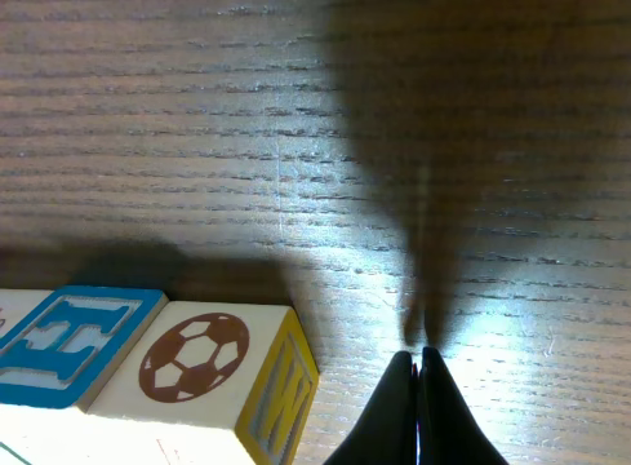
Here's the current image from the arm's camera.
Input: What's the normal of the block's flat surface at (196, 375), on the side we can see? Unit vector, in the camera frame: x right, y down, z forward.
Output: (-0.21, -0.74, -0.63)
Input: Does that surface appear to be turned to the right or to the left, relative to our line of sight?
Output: Left
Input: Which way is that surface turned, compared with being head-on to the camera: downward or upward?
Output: Up
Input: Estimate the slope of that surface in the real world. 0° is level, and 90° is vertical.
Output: 85 deg
